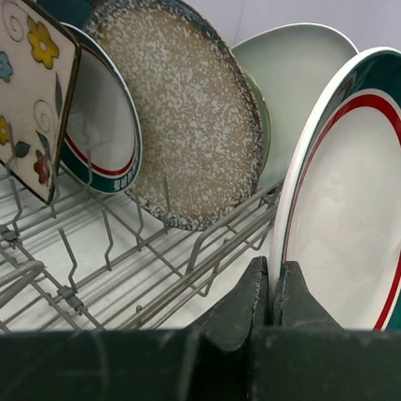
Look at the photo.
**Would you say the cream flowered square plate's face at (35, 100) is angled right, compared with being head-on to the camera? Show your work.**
Normal (right, down, forward): [-0.65, 0.24, -0.72]
Result: No.

